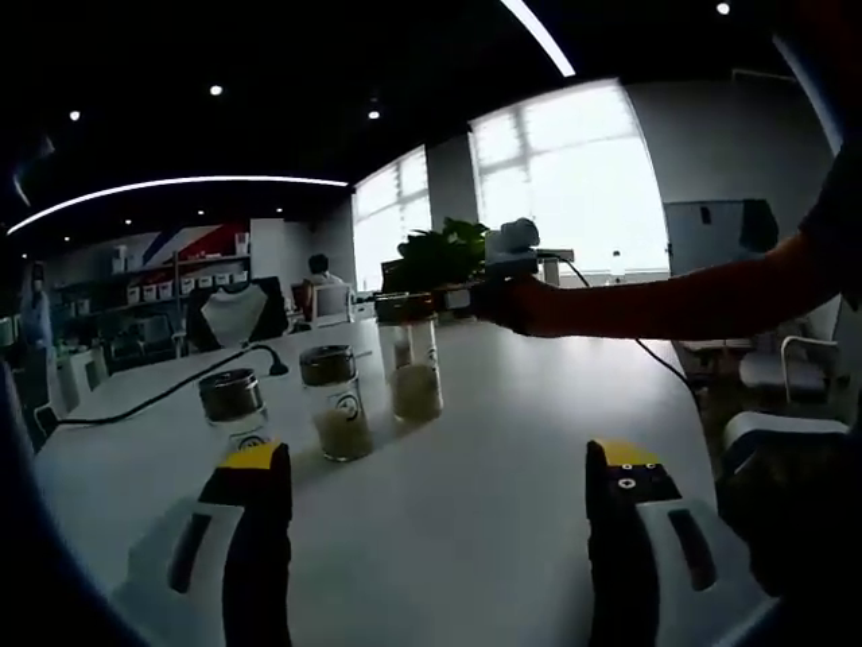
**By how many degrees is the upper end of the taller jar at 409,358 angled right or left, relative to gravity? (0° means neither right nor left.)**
left by 1°

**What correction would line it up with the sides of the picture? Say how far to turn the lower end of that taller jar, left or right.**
turn it left by 7°

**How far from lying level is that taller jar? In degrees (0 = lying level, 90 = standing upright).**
89°

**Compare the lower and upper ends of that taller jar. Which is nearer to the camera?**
the upper end

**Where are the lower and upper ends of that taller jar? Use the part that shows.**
418,422 and 402,293

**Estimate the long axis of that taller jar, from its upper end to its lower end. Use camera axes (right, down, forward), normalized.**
x=0.11, y=0.99, z=0.13

